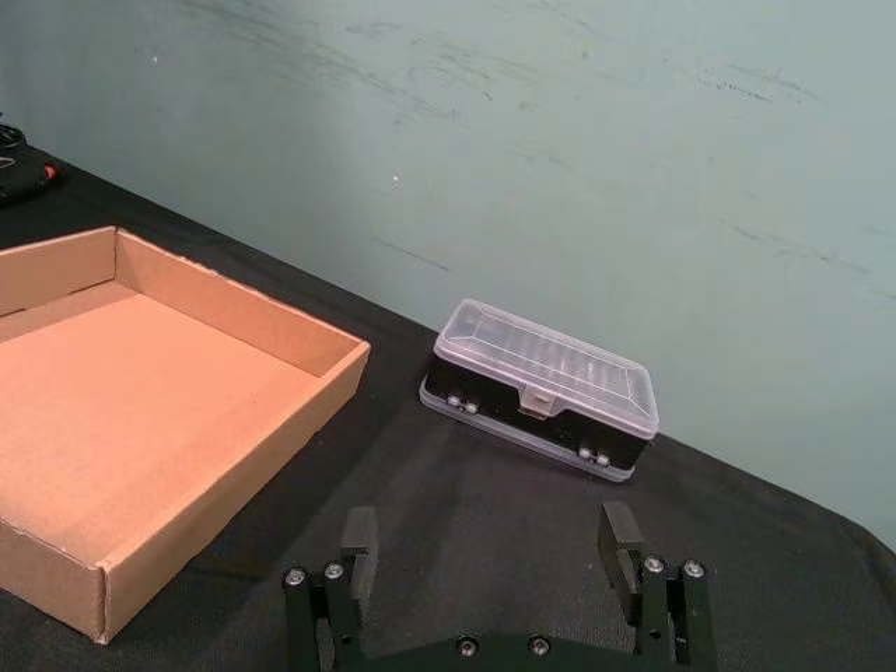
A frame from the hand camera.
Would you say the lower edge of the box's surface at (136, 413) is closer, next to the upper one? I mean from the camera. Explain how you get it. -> Normal (right, down, forward): [0.31, -0.84, -0.45]
Result: yes
